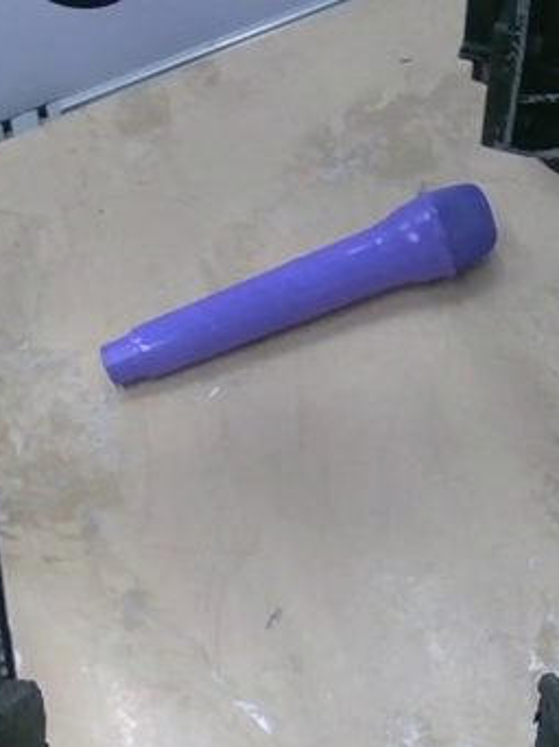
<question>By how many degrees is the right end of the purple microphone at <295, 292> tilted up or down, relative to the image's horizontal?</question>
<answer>Up by 22°</answer>
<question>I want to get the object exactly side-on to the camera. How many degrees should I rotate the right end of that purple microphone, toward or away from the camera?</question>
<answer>Turn it away from the camera by 4°</answer>
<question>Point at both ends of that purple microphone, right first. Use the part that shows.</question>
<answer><490, 211> and <106, 370></answer>
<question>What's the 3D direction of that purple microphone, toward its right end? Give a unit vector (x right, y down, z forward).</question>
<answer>(0.92, -0.37, -0.11)</answer>
